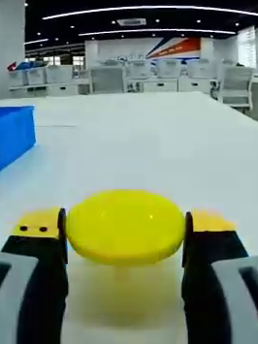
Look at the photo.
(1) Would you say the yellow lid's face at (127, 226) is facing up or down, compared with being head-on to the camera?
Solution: Up.
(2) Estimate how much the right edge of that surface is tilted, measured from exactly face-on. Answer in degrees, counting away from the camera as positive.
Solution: 1
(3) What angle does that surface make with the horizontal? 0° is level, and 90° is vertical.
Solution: 6°.
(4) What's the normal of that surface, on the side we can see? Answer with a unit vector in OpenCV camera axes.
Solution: x=0.01, y=-0.83, z=-0.56
